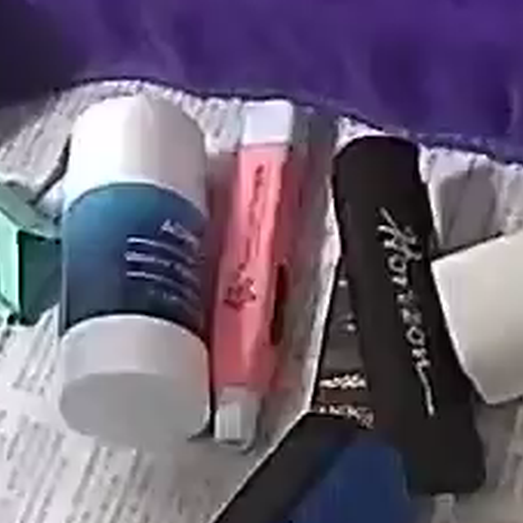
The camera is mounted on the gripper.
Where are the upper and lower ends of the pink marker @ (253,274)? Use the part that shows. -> (274,101) and (239,447)
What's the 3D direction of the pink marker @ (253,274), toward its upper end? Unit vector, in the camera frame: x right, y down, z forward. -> [0.11, -0.88, 0.47]
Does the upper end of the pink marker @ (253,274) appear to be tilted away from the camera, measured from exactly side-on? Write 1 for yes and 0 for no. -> 1
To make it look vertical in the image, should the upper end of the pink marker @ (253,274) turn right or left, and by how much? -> Turn it 6° left.
